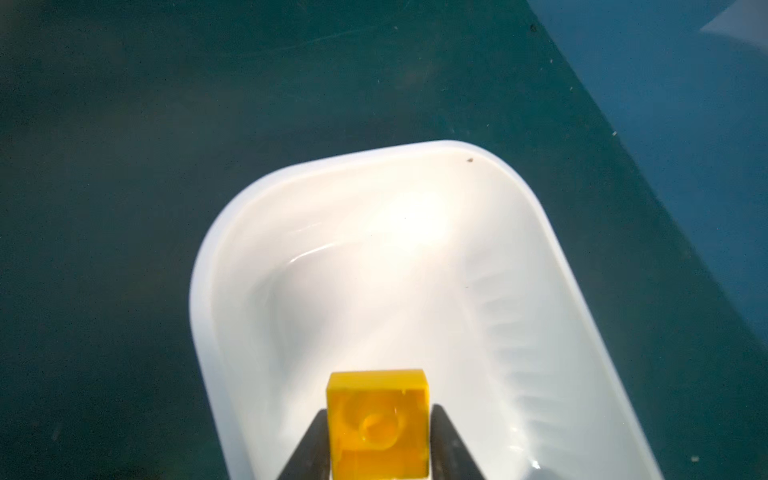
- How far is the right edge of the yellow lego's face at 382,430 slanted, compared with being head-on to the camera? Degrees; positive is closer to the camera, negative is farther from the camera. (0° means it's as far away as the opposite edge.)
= -4
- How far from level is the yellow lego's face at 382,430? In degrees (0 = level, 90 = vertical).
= 22°
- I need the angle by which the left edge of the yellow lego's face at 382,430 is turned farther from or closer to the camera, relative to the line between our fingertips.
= closer to the camera by 2°
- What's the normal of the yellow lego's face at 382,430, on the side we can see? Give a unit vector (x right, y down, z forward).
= [0.07, -0.05, -1.00]
